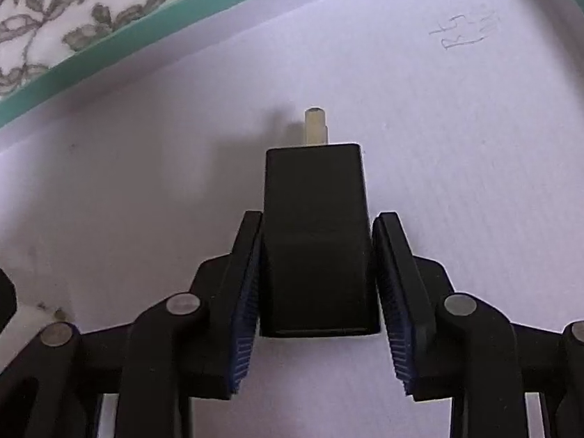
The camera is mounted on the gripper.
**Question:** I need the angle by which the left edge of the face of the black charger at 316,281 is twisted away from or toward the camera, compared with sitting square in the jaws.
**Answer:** away from the camera by 5°

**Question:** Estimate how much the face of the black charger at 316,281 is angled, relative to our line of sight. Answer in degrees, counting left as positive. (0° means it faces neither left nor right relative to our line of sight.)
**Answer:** 4

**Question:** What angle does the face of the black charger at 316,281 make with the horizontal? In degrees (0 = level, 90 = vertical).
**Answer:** 5°

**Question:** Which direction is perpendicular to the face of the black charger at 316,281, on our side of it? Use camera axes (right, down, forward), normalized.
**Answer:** [-0.13, -0.09, -0.99]

